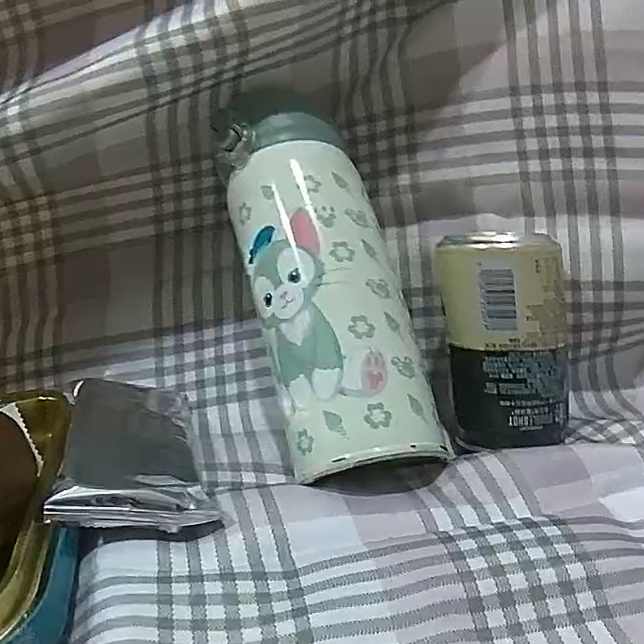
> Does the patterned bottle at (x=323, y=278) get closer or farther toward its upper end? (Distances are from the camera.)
farther
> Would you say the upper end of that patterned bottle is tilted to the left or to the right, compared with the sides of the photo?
left
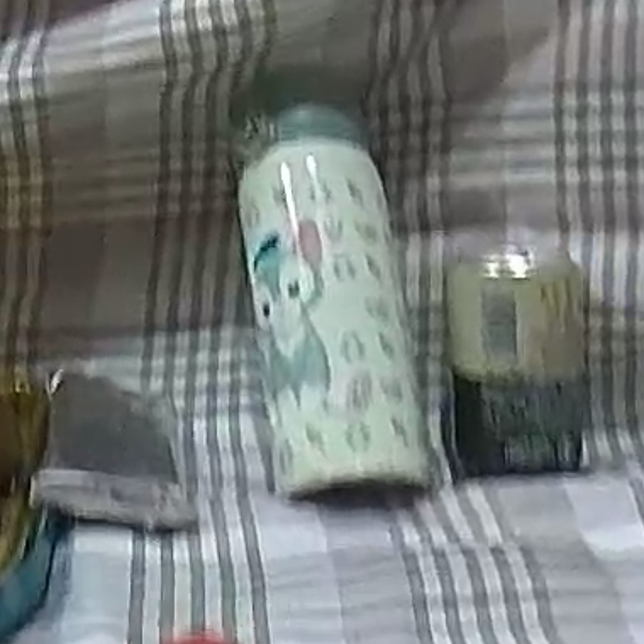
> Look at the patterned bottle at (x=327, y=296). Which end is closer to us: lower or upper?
the lower end
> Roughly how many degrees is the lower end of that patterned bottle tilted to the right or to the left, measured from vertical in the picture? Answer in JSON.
{"direction": "right", "degrees": 8}
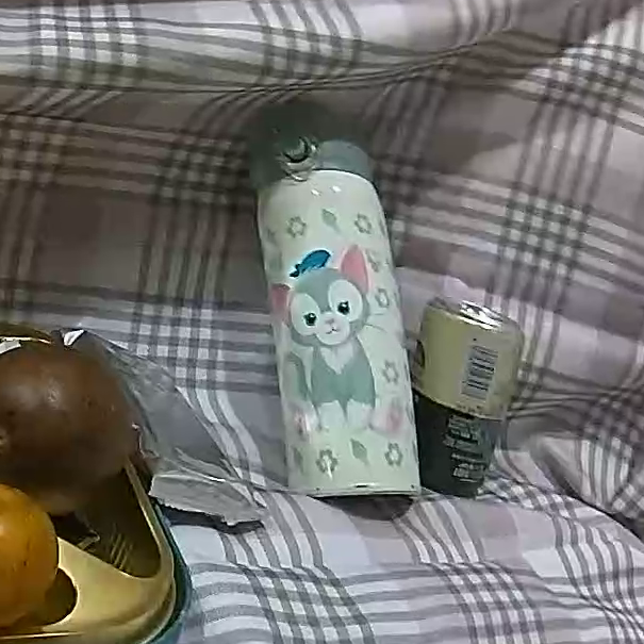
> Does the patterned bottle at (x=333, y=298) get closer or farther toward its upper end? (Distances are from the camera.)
farther
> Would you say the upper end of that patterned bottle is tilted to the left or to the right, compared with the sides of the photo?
left
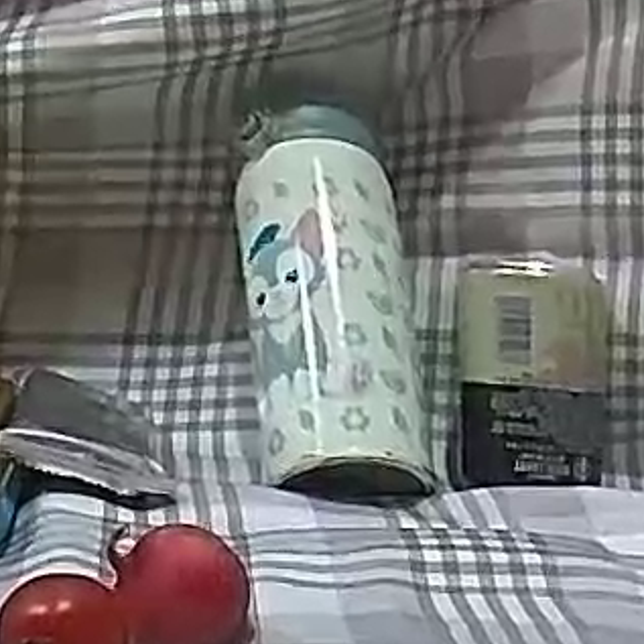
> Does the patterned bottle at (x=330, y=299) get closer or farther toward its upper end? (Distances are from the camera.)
farther
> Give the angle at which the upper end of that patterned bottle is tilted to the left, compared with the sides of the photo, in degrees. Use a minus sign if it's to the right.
4
